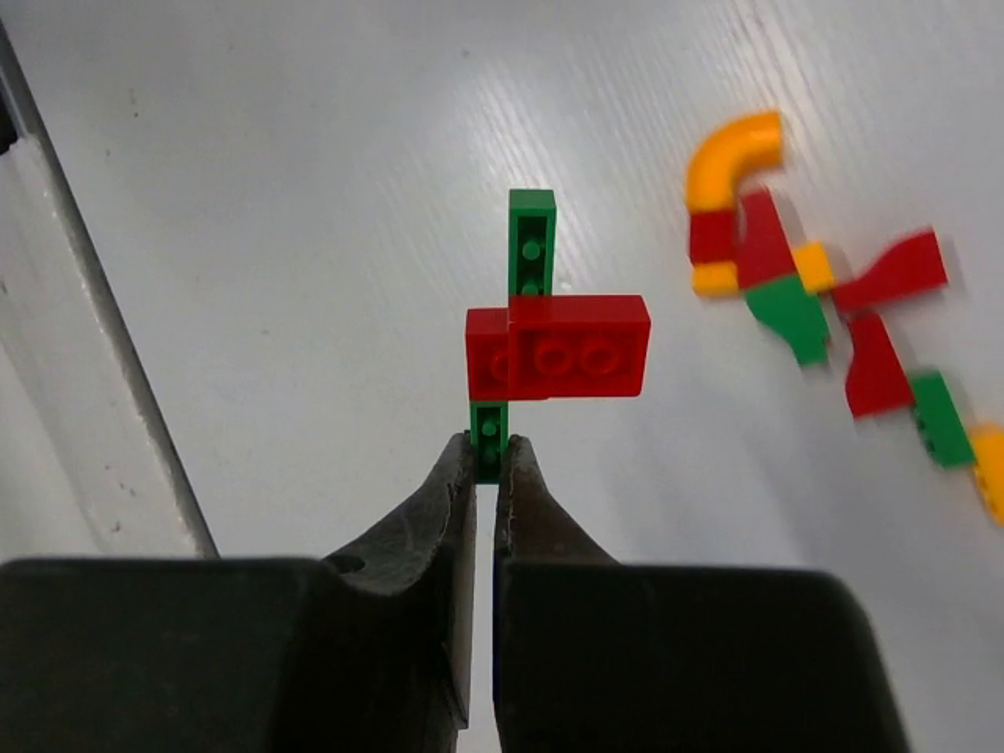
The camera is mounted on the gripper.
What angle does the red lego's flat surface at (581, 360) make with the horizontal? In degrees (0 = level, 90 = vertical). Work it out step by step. Normal (right, down, forward): (-0.04, 0.46, -0.89)
Up: (-0.44, 0.15, -0.89)
Result: 29 deg.
